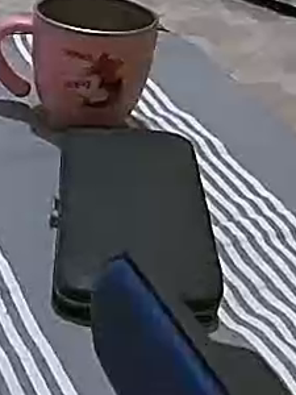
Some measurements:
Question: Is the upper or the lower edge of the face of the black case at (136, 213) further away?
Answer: The upper edge

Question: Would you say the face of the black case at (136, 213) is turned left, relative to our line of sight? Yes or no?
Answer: No

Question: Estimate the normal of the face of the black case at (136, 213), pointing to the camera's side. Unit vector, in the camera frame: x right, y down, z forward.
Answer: (0.19, -0.82, -0.54)

